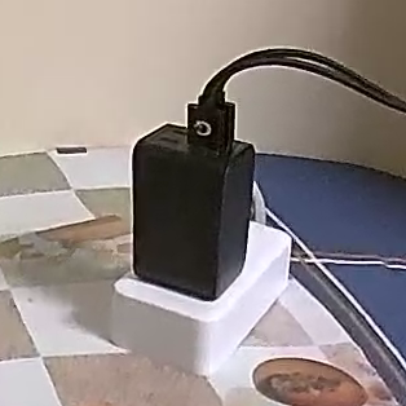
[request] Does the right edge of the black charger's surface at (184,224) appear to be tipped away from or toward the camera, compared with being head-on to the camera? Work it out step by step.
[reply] Normal (right, down, forward): [-0.31, 0.35, -0.88]
Result: toward
